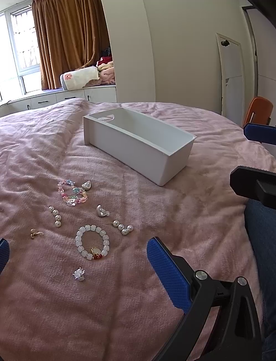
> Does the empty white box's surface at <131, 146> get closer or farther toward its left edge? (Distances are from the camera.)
farther
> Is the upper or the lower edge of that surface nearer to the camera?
upper
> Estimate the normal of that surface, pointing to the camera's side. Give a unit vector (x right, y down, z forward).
(-0.64, 0.50, -0.58)
